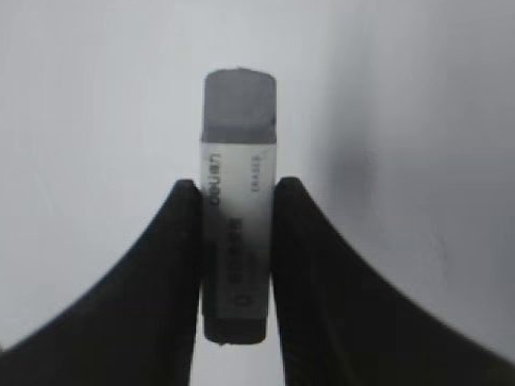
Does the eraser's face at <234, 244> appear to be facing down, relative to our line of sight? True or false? True
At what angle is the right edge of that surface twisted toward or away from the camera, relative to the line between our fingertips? 0°
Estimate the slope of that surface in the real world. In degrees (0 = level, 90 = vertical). 17°
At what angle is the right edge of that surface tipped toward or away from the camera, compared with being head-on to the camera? 1° away from the camera
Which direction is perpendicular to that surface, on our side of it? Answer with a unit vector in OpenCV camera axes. x=0.06, y=0.40, z=-0.91
